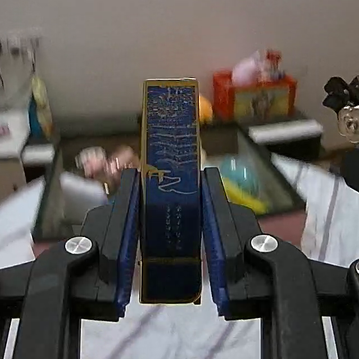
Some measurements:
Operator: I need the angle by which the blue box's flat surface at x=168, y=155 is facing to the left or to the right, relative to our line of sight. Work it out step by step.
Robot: Normal (right, down, forward): x=0.07, y=-0.21, z=-0.97
Result: right by 2 degrees
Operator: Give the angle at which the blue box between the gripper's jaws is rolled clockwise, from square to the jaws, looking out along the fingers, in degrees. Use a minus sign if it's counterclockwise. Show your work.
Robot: Ends: upper x=172, y=78; lower x=169, y=304
Axis, lower to upper (right, down, forward): x=0.00, y=-0.98, z=0.18
Fingers: x=-0.05, y=-0.50, z=0.86
Result: 1
